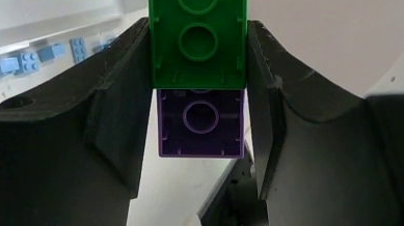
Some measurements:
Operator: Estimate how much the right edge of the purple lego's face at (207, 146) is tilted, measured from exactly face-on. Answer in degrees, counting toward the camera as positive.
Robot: 6
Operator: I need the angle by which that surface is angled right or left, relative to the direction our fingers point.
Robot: left by 4°
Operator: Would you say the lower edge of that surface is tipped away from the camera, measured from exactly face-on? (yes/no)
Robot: yes
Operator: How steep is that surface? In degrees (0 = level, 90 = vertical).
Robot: 77°
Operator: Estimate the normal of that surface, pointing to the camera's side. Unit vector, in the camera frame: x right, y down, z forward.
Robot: [-0.10, 0.41, -0.91]
